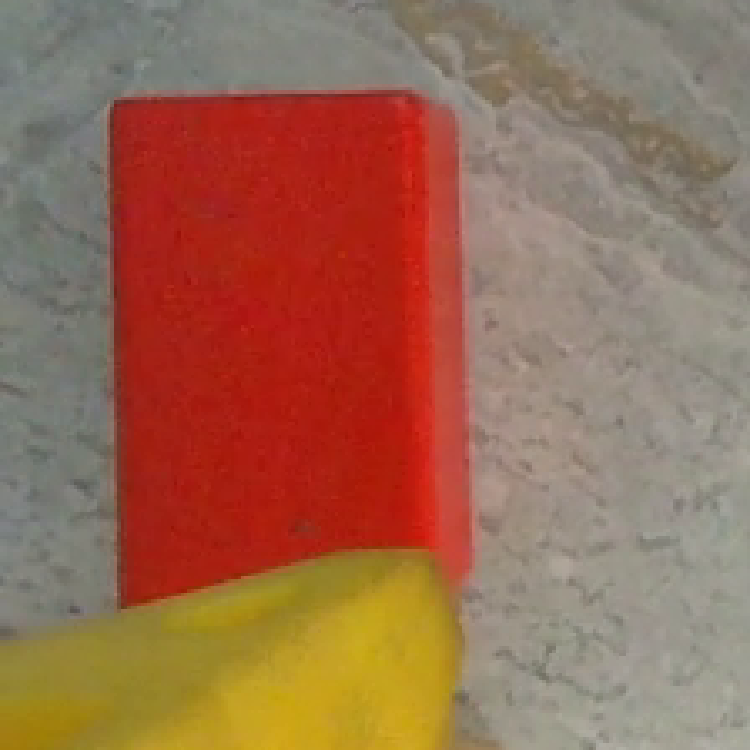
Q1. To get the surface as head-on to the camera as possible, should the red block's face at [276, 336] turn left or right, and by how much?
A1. turn it 15° right

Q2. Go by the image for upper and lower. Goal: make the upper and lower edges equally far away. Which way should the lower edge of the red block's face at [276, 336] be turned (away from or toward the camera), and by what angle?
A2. turn it 7° toward the camera

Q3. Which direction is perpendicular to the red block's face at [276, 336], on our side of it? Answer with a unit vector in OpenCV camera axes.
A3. x=-0.20, y=0.14, z=-0.97

